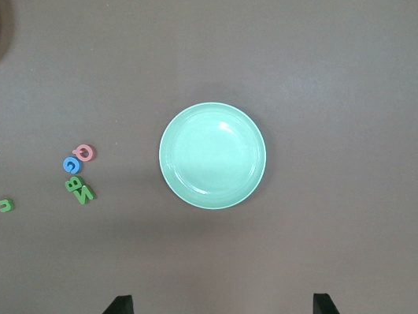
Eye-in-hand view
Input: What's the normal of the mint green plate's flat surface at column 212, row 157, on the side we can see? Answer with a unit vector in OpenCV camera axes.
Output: x=-0.12, y=0.09, z=-0.99
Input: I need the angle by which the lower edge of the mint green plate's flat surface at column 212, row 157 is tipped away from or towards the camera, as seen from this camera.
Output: 5° away
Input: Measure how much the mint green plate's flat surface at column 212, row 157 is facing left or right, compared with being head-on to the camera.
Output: 6° left
